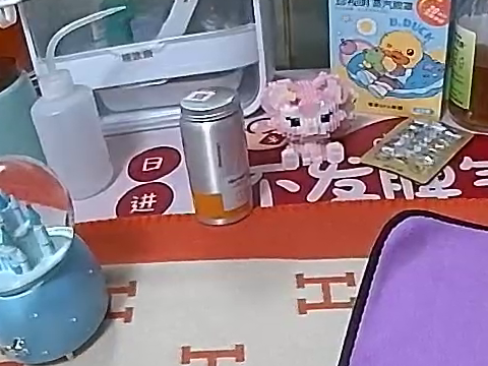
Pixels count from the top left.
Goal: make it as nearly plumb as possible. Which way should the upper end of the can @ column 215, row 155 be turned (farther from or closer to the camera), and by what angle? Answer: turn it closer to the camera by 7 deg
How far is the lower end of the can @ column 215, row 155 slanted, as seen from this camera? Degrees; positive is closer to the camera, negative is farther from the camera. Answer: -25
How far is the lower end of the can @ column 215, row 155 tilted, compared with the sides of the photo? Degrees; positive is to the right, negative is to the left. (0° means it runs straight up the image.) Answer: 7
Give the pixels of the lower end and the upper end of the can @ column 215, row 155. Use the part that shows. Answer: column 225, row 224 and column 207, row 87
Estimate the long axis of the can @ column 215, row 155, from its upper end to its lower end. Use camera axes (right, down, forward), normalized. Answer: (0.11, 0.88, 0.46)
